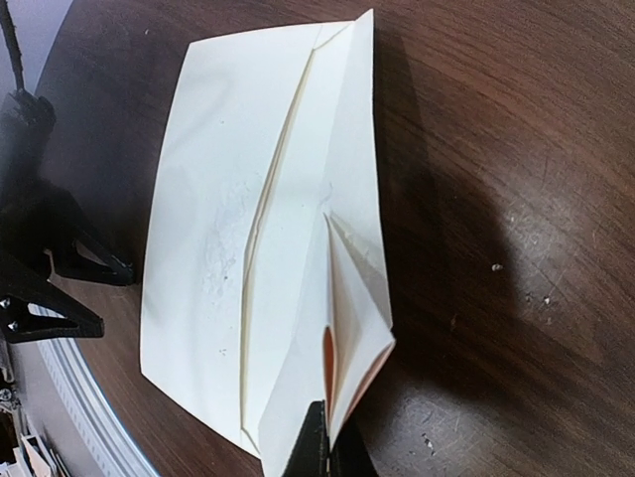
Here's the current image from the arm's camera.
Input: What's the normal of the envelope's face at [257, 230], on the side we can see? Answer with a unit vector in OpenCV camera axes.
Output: [-0.48, 0.00, -0.88]
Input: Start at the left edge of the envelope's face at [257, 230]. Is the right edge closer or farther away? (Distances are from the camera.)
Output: Closer
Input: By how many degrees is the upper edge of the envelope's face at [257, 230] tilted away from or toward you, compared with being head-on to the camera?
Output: 2 deg away
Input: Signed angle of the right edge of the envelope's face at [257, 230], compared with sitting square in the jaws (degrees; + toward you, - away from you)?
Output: 27
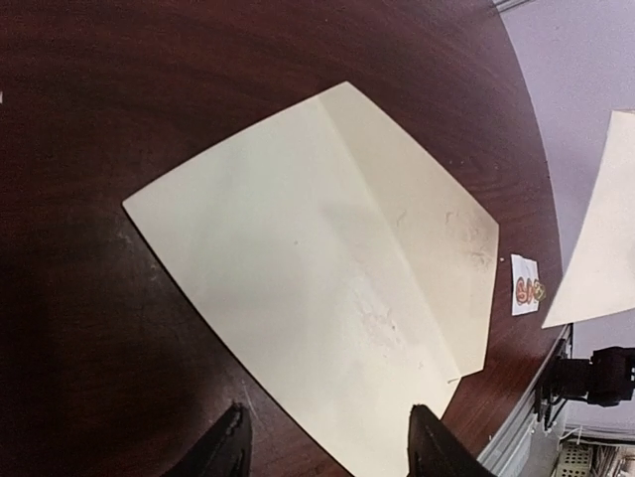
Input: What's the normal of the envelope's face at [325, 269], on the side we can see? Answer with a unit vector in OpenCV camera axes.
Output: [0.62, -0.12, -0.77]
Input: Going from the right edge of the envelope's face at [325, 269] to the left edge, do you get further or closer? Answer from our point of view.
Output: Closer
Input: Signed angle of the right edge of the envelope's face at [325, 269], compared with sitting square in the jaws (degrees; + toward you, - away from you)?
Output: -40
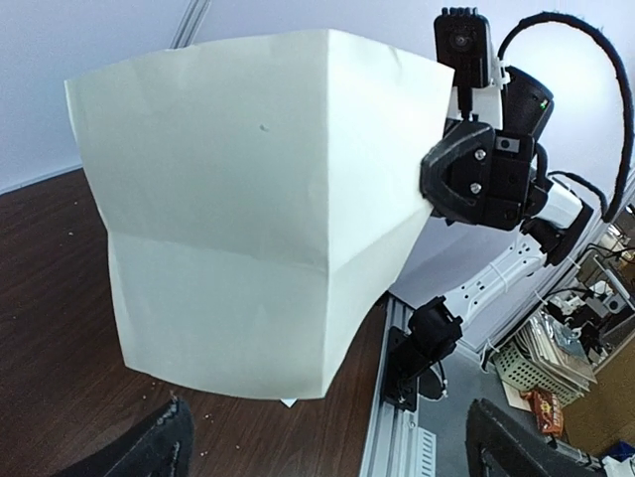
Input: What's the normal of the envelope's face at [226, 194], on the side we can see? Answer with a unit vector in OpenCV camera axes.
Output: [-0.17, 0.46, -0.87]
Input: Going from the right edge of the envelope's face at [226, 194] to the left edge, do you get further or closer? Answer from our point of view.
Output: Further
